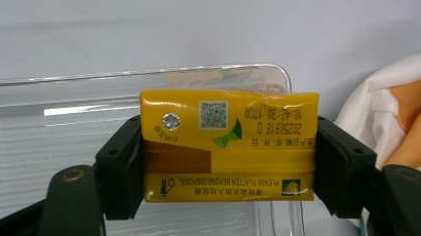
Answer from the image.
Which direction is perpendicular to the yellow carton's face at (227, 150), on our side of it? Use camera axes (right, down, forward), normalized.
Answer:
x=0.03, y=0.22, z=-0.97
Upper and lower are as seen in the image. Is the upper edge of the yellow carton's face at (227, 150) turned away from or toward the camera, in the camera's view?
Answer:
Toward.
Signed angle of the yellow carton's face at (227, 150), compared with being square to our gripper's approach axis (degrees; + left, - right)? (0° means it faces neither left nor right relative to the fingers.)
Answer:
0
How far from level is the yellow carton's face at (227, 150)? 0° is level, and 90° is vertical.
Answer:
14 deg.
